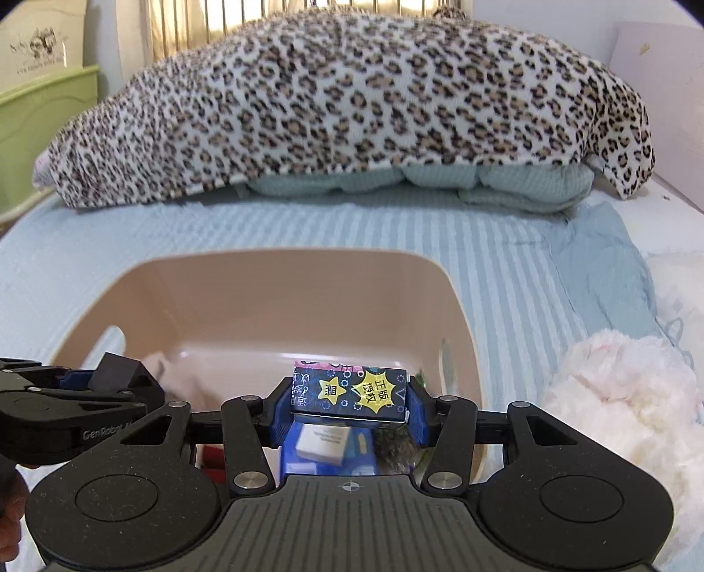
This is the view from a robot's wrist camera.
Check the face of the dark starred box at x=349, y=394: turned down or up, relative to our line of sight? up
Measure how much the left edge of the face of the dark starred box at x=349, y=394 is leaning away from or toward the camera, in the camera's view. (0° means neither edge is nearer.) 1 deg toward the camera
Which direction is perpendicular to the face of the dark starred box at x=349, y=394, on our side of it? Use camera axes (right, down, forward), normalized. x=0.03, y=-0.55, z=-0.84
